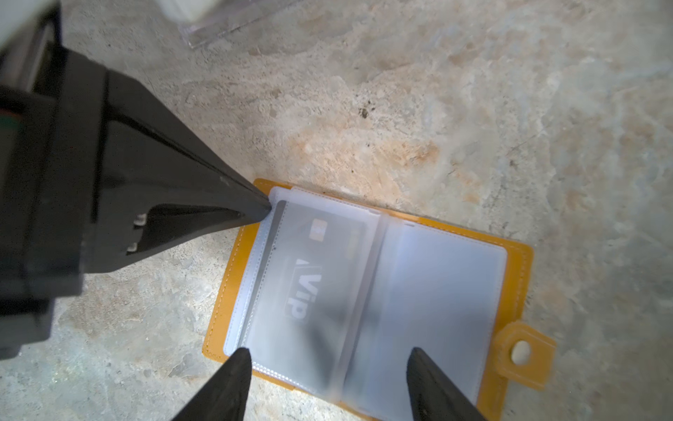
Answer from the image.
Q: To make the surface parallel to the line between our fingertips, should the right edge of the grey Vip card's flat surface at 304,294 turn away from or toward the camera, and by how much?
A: Turn it 10° away from the camera.
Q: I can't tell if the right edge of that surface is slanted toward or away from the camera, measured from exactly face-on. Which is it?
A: Toward.
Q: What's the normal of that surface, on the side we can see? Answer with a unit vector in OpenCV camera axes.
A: x=-0.12, y=-0.18, z=-0.98
